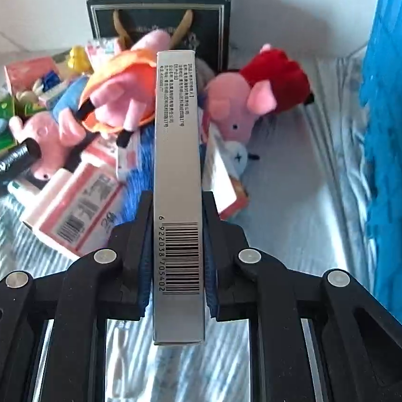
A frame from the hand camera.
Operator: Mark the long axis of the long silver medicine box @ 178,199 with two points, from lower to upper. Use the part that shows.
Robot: 179,345 and 177,50
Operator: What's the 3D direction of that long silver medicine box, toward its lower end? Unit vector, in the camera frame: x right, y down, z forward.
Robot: (0.03, 0.97, -0.22)
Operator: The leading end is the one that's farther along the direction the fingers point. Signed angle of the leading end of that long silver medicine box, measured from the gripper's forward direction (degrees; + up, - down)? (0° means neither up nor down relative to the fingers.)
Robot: 47
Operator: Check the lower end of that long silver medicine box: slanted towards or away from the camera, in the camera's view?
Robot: Towards
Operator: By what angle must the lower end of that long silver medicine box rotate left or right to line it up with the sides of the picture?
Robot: 0°
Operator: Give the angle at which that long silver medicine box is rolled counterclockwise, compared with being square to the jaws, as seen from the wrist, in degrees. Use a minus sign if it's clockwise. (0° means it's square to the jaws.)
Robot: 0
